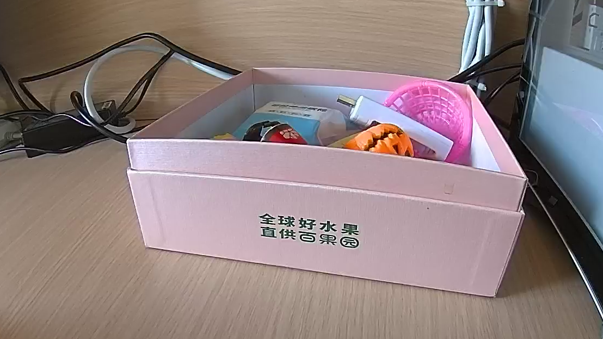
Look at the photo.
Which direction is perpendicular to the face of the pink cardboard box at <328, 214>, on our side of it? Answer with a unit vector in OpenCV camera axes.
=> x=-0.24, y=0.39, z=-0.89
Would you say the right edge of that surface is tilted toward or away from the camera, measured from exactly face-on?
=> toward
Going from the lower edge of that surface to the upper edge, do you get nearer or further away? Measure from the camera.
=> nearer
